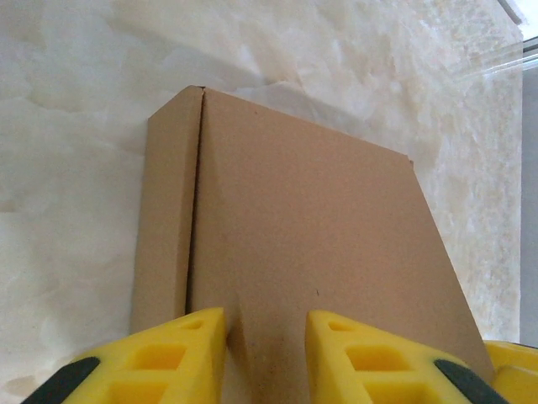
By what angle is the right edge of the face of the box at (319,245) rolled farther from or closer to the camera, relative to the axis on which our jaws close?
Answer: 36° farther from the camera
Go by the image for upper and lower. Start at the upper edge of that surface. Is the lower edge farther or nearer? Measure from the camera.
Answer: Nearer
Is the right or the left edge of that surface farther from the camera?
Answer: The right edge
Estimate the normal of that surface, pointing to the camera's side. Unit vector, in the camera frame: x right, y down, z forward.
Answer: (0.60, -0.39, -0.70)
